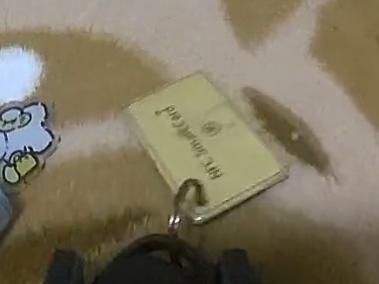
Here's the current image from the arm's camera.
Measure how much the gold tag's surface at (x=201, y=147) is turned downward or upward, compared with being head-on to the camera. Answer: upward by 36°
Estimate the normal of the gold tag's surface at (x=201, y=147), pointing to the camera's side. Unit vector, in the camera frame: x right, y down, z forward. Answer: x=-0.11, y=-0.60, z=-0.79
